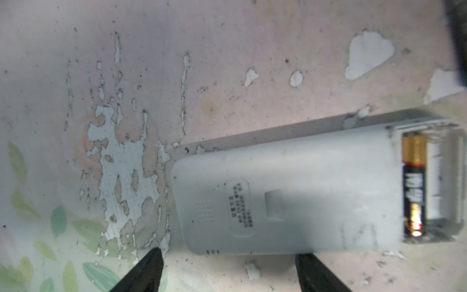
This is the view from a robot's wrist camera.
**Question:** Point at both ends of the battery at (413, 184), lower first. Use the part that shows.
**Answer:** (414, 237) and (412, 133)

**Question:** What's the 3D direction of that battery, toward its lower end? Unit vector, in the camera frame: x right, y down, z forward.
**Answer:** x=0.18, y=0.98, z=0.07

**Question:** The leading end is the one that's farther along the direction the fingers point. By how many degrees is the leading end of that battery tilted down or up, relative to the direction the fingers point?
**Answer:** 71 deg up

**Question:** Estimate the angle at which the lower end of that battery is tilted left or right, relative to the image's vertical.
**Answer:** 1 deg right

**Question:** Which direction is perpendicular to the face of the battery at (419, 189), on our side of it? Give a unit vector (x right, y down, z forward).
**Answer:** x=-0.06, y=0.07, z=-1.00

